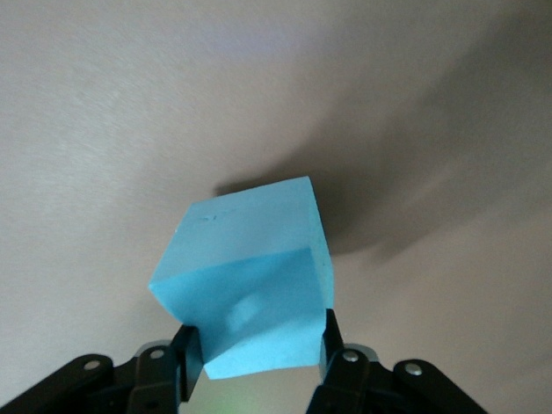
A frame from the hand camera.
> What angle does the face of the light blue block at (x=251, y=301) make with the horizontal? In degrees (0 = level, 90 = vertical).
3 deg
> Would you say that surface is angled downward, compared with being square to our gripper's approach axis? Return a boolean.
true
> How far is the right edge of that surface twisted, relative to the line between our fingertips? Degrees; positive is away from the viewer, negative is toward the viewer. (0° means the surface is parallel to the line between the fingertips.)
-1
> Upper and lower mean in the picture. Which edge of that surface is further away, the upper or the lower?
the lower edge
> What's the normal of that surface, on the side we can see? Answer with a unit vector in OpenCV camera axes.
[-0.03, 0.48, -0.88]
